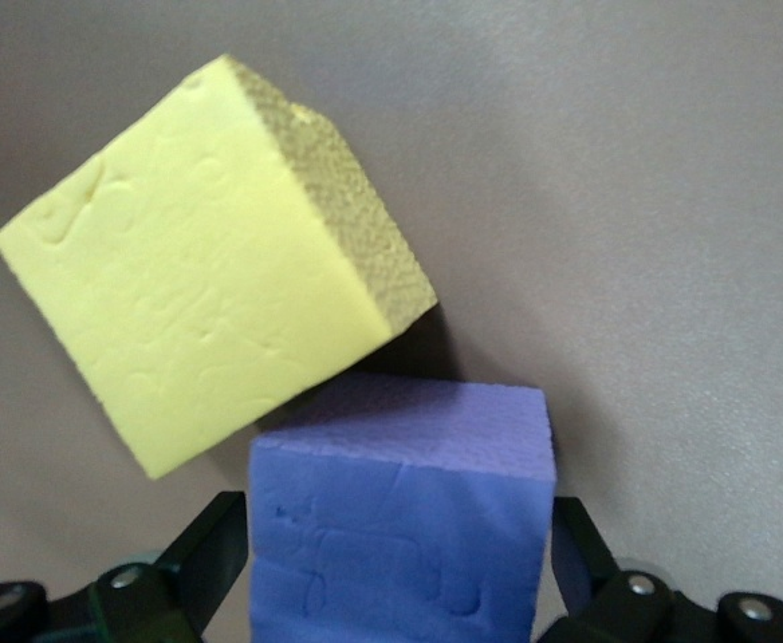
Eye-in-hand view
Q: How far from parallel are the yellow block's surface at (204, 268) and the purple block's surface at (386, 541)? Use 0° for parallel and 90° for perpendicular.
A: 0 deg.
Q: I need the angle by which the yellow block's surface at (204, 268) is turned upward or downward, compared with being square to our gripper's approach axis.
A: Down by 4 deg.
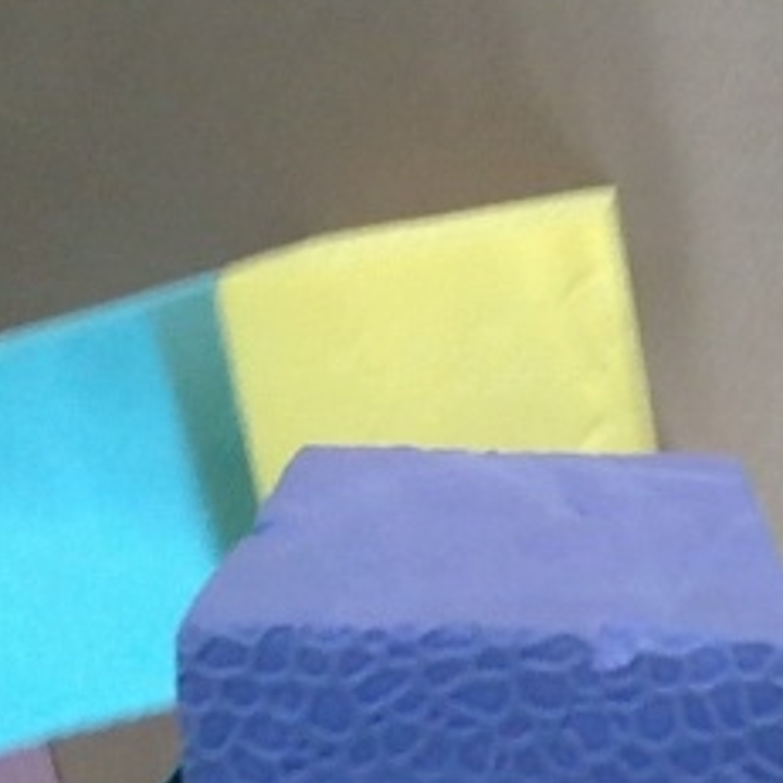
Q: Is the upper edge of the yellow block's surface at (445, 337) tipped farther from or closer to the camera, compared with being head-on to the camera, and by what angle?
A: Closer by 6 deg.
